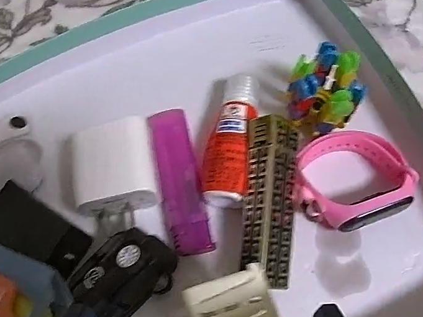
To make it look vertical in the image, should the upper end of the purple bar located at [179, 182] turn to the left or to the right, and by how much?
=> Turn it 9° right.
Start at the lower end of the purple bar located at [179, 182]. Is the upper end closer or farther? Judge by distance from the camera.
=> Farther.
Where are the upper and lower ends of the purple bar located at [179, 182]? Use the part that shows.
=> [167, 110] and [191, 255]
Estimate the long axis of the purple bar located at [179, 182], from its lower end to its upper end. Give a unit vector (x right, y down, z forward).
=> [-0.18, -0.88, 0.43]
